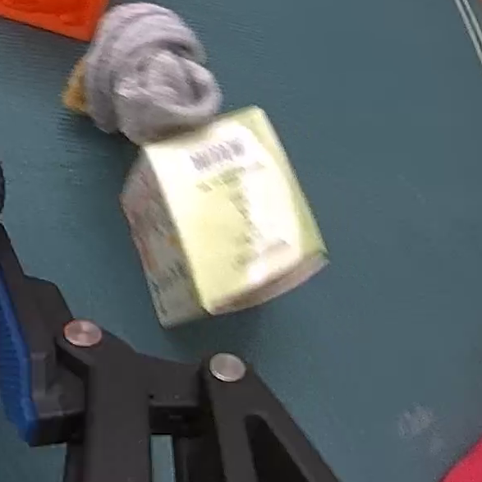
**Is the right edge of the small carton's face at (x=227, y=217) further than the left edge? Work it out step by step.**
Normal (right, down, forward): [0.39, -0.25, -0.89]
Result: yes

